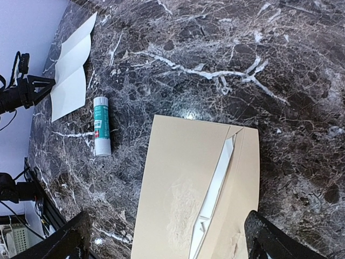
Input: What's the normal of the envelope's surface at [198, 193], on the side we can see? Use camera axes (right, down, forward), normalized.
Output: (-0.55, -0.11, -0.83)
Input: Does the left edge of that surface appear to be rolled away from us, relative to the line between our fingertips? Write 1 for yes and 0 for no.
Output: 1
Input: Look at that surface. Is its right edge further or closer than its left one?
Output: closer
